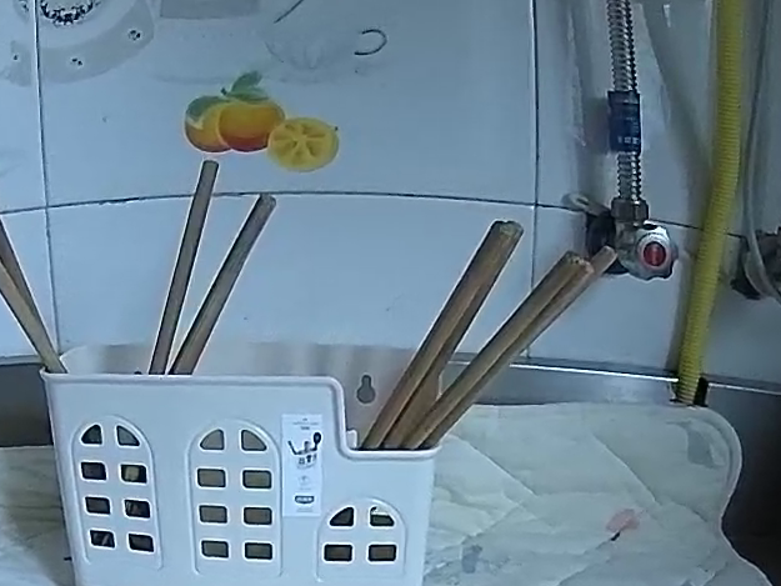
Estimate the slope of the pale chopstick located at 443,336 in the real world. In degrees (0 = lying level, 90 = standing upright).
57 degrees
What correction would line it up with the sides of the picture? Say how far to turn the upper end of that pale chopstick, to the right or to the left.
Turn it 32 degrees left
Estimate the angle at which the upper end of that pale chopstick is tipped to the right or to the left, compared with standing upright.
26 degrees right
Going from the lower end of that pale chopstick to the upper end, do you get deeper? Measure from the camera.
No
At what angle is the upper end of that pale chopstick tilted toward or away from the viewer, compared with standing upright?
23 degrees toward
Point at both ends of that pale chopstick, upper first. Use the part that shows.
513,222 and 372,451
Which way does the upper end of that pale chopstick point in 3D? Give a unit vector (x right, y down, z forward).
(0.40, -0.76, -0.51)
